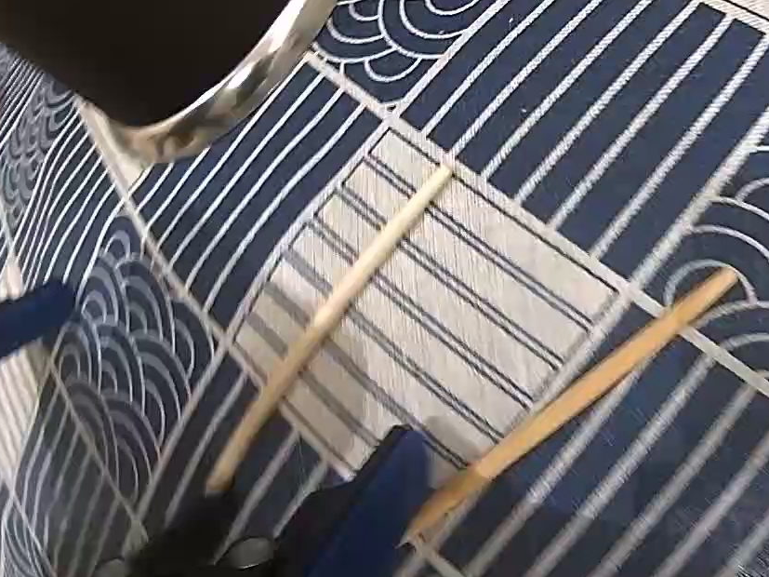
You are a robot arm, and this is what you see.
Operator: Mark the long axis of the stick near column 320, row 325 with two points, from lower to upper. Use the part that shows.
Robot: column 208, row 492 and column 449, row 168
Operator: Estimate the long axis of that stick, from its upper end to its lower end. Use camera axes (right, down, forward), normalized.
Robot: [-0.63, 0.76, 0.16]
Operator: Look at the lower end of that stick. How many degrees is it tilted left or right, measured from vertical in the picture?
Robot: 37 degrees left
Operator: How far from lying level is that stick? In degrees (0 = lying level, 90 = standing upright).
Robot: 0 degrees
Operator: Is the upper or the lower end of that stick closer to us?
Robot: upper
